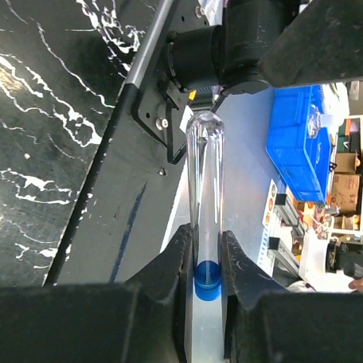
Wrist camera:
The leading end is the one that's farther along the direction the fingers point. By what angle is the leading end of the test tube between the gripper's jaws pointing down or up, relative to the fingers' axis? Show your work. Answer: Ends: upper 205,111; lower 207,300
Axis, lower to upper (right, down, forward): (-0.05, -0.88, -0.47)
Fingers: (0.07, -0.73, 0.67)
Result: Up by 71°
